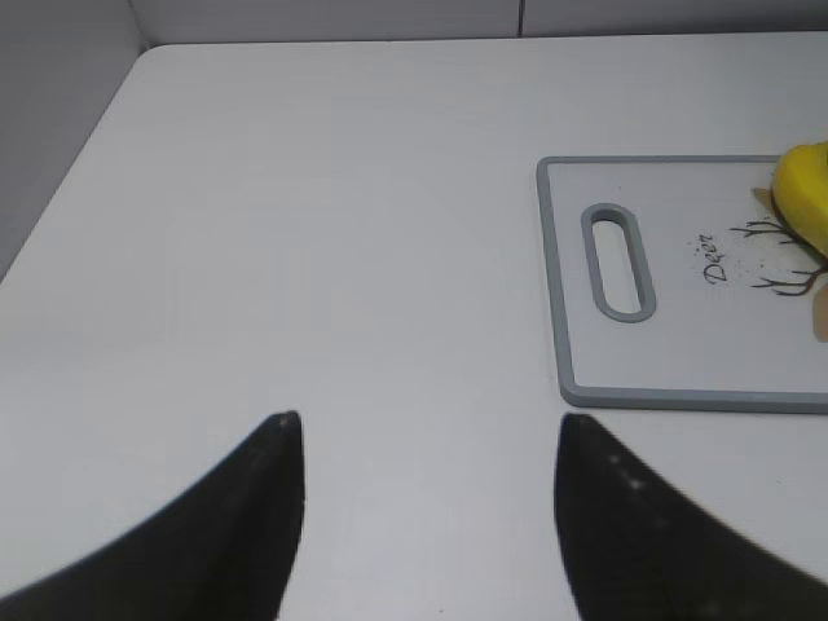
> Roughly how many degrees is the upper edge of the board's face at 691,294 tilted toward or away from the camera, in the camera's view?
away from the camera by 41 degrees
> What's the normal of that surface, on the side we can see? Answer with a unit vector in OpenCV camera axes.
(-0.06, -0.62, -0.78)
